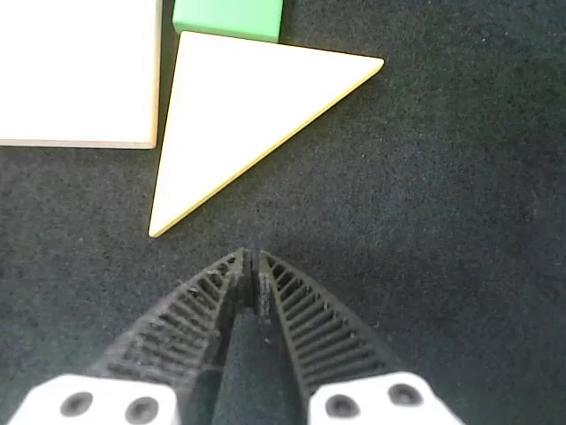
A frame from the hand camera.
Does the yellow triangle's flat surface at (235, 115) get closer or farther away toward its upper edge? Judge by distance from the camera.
farther away
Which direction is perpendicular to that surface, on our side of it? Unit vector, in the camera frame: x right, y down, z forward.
[0.06, -0.10, -0.99]
